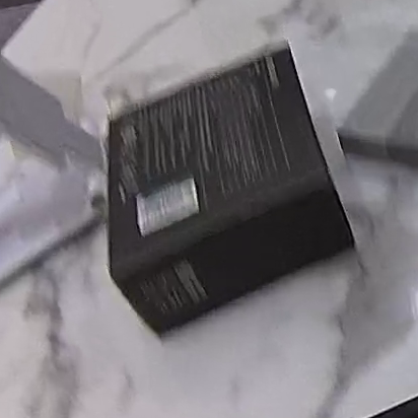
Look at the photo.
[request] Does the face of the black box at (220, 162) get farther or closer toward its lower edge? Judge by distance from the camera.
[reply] closer
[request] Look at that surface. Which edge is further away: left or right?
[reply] the left edge
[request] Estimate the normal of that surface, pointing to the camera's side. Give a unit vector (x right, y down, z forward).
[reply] [-0.40, -0.66, -0.63]
